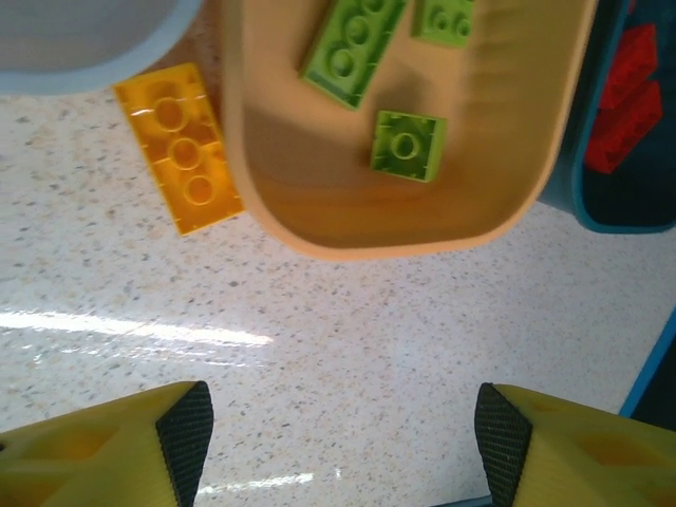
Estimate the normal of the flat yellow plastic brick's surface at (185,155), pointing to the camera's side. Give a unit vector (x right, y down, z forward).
[0.40, 0.31, -0.86]

